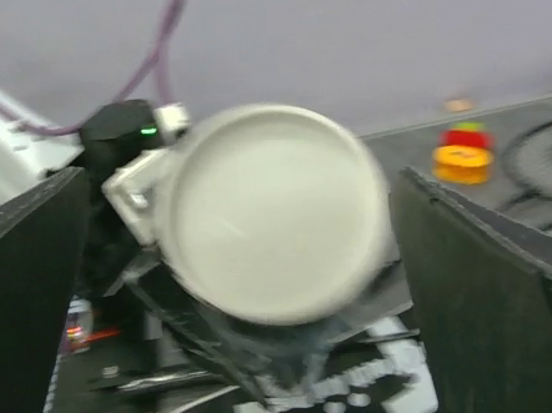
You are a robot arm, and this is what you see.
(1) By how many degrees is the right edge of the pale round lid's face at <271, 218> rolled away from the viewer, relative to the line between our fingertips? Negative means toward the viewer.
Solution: -9
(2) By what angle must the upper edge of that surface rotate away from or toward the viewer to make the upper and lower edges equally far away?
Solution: Turn it toward the viewer by 15°.
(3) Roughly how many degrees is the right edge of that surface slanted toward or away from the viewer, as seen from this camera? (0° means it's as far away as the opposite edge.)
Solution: Toward the viewer by 6°.
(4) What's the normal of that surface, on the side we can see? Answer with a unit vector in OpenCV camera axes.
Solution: x=-0.10, y=-0.28, z=-0.96
